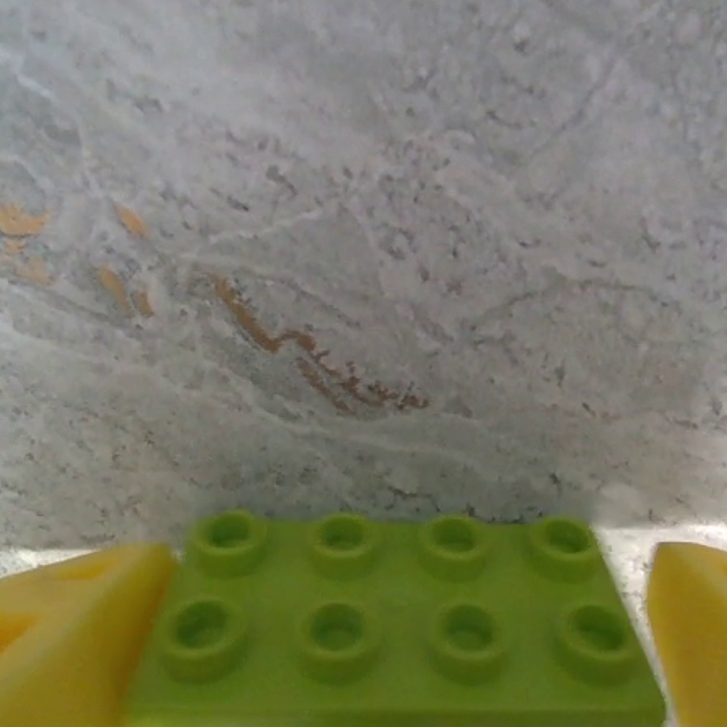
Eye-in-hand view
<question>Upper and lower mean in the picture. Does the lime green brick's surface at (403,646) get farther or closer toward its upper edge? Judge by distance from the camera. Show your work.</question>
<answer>Normal (right, down, forward): [0.01, -0.87, -0.49]
Result: Farther</answer>
